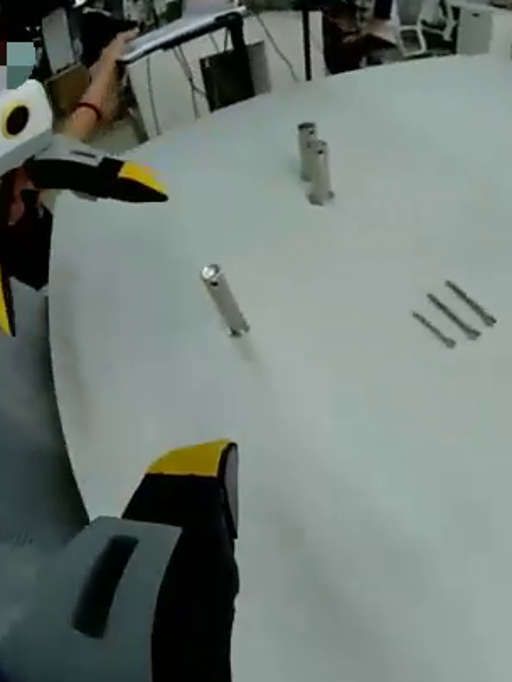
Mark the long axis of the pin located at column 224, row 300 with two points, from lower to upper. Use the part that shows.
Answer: column 242, row 334 and column 207, row 266
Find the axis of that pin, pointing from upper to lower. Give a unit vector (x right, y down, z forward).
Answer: x=0.26, y=0.51, z=0.82
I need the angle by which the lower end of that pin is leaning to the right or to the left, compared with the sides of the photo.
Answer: 27 degrees to the right
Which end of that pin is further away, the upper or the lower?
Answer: The lower end
